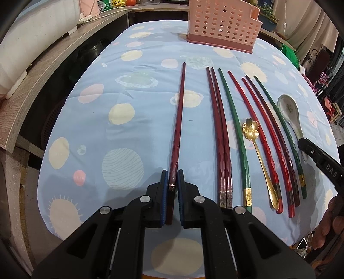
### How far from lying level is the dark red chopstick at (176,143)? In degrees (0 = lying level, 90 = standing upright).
0 degrees

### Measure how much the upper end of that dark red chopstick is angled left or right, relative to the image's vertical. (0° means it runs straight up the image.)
6 degrees right

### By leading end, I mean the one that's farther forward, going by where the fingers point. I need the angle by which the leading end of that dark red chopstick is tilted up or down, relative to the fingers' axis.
49 degrees up

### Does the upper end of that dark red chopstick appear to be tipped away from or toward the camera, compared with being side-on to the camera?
away

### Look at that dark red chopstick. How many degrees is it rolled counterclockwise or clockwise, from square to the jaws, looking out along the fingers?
8 degrees clockwise

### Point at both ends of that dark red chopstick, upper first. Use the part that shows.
(184,62) and (167,224)

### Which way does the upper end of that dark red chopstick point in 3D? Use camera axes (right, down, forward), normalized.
(0.11, -0.90, 0.43)

